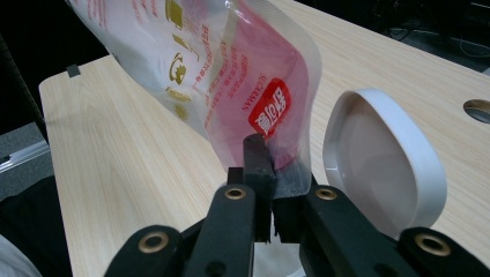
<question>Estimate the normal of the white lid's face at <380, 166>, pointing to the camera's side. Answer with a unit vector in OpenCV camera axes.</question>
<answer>x=-0.99, y=0.14, z=-0.07</answer>
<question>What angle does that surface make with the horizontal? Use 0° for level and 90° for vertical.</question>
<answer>87°</answer>
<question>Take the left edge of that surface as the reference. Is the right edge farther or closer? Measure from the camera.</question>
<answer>closer</answer>
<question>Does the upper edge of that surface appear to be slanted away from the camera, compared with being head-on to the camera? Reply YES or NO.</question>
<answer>NO</answer>
